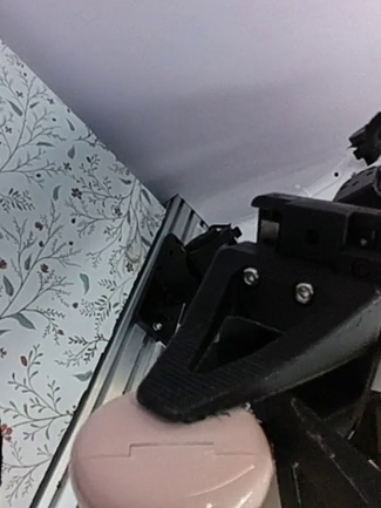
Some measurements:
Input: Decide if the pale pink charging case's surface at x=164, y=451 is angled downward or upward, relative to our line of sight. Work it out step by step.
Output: Normal (right, down, forward): x=0.01, y=-0.92, z=-0.40
Result: Up
